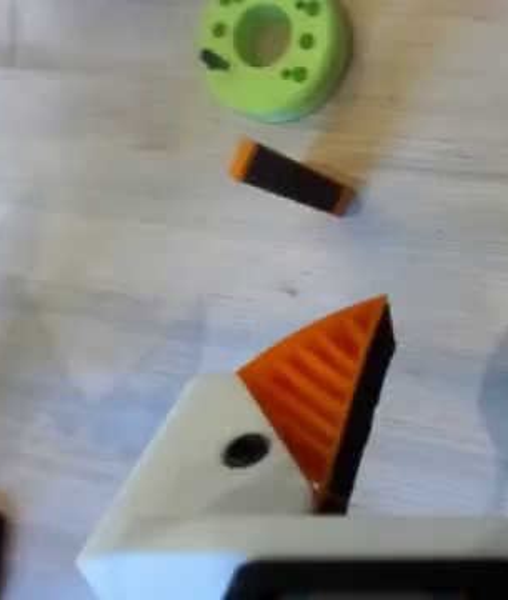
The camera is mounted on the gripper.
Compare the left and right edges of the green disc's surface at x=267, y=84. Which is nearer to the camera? The right edge.
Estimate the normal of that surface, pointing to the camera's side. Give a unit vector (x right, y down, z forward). (-0.58, -0.02, -0.81)
